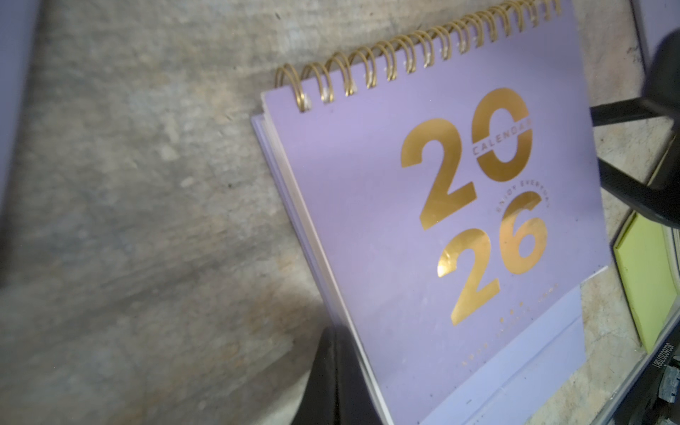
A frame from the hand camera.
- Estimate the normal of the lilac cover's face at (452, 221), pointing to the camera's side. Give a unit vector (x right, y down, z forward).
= x=0.35, y=0.10, z=-0.93
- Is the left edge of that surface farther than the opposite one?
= Nope.
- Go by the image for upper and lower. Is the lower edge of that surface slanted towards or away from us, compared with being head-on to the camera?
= Away.
